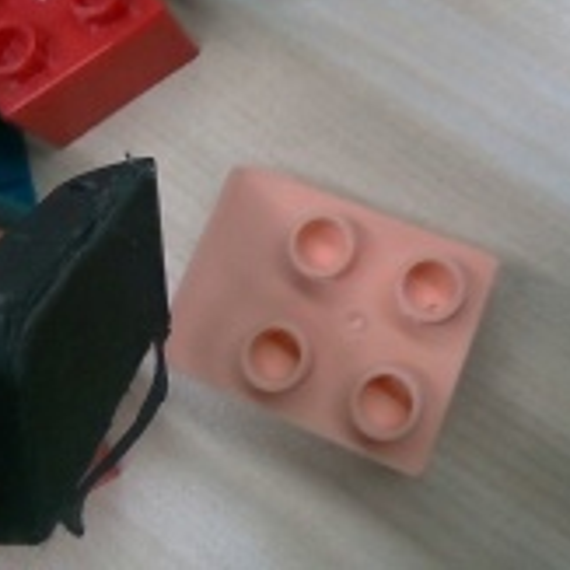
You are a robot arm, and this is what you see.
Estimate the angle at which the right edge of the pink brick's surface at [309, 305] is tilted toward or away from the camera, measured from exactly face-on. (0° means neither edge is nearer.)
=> toward the camera by 7 degrees
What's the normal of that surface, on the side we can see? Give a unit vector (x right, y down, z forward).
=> x=-0.16, y=-0.04, z=-0.99
